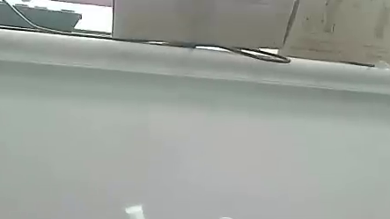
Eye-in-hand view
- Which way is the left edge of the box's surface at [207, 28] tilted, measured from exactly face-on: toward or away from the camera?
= Toward
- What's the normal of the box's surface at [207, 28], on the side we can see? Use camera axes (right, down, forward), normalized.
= [0.14, 0.30, -0.94]
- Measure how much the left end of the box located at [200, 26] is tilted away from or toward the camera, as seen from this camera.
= Toward by 9°
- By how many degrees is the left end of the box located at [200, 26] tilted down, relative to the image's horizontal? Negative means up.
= -1
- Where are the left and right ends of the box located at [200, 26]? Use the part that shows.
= [113, 25] and [293, 29]
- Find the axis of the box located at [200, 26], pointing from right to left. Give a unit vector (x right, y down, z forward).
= [-0.99, -0.05, -0.16]
